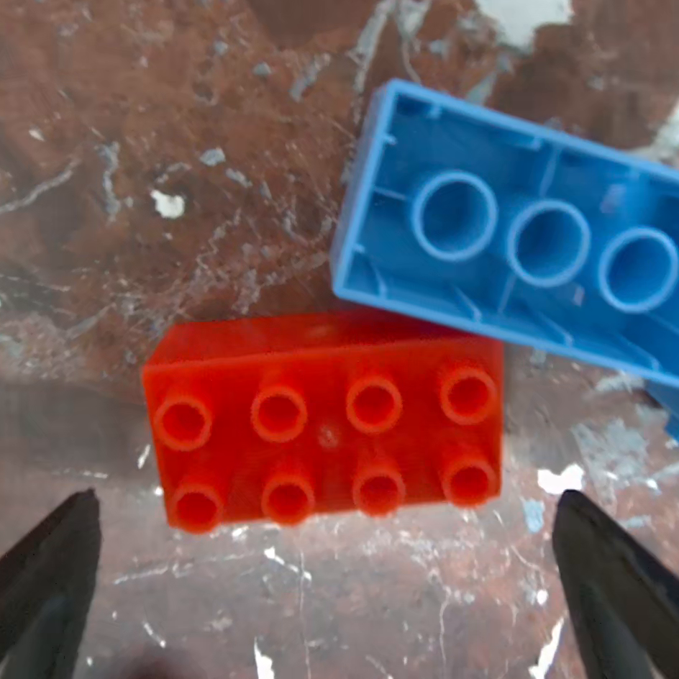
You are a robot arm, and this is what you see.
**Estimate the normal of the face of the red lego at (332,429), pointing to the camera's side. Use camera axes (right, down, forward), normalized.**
[0.07, 0.33, -0.94]

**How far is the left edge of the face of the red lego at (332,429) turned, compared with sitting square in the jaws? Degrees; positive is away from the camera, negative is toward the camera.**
-2

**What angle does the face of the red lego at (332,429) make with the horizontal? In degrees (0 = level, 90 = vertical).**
5 deg

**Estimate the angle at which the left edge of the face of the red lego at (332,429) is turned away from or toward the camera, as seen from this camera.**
4 deg toward the camera

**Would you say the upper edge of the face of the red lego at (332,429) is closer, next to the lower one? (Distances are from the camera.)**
Yes

